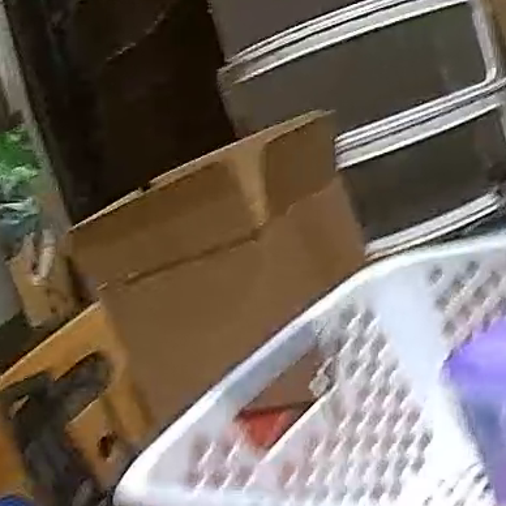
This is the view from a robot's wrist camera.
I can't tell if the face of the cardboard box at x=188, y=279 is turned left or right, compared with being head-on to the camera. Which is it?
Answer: left
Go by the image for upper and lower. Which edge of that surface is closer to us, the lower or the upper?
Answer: the upper edge
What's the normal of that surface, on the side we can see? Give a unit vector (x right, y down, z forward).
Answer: [-0.52, 0.42, -0.75]
